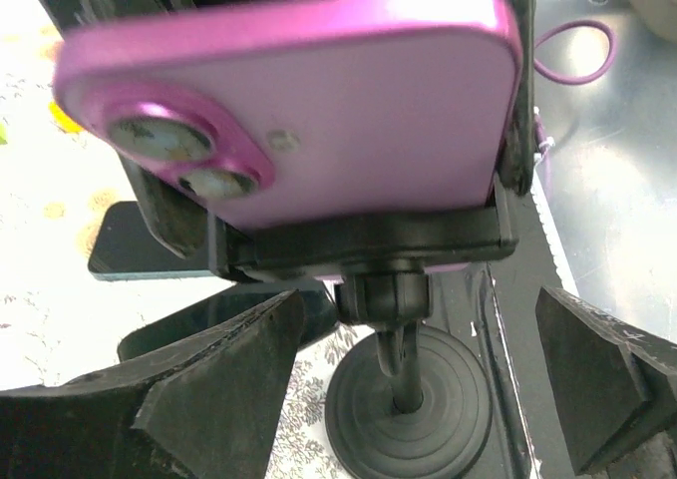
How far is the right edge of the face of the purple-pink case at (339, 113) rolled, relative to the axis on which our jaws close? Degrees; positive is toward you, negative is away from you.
-6

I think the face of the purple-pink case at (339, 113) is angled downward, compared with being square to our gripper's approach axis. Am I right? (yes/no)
yes

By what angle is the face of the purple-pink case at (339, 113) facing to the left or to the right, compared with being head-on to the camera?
2 deg to the right

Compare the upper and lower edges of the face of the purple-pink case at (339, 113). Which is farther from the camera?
the lower edge

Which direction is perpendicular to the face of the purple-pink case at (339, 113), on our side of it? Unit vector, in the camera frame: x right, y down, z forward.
(0.04, 0.94, -0.35)

